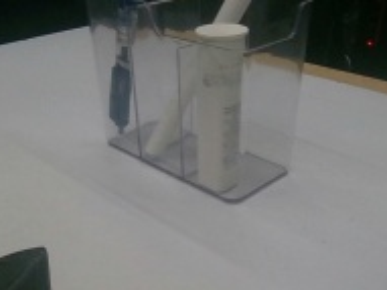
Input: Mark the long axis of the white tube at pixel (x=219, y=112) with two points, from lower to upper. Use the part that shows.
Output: (x=217, y=191) and (x=221, y=25)
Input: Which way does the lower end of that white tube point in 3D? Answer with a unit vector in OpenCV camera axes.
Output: x=0.02, y=0.89, z=0.46
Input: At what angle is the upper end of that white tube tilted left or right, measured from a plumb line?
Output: 0 degrees
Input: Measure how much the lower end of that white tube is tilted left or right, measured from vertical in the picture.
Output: Left by 1 degree
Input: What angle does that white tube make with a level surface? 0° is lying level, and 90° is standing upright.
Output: 88 degrees
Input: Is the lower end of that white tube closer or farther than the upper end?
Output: Farther
